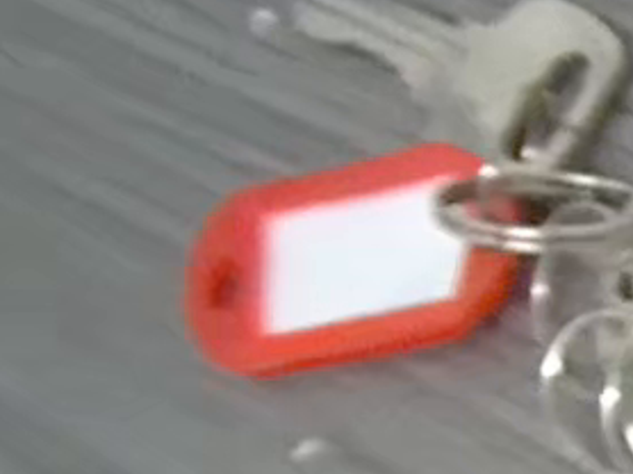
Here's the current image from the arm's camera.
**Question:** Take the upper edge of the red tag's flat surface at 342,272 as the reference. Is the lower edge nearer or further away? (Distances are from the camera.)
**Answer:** nearer

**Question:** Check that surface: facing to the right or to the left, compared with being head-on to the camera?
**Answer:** left

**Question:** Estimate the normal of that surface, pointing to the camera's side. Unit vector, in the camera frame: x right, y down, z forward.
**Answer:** (-0.76, -0.32, -0.56)

